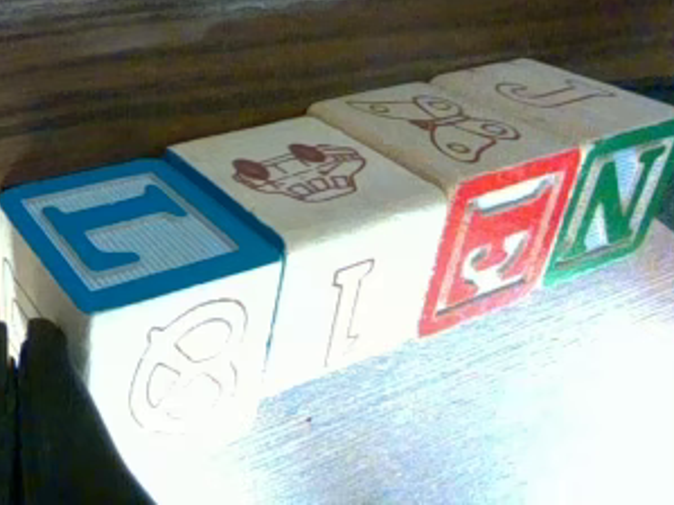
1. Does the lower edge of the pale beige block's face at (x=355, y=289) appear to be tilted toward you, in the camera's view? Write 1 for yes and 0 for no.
0
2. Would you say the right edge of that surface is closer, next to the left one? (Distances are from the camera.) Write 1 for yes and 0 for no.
0
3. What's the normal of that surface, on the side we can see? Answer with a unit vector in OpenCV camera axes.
x=0.68, y=0.50, z=-0.54
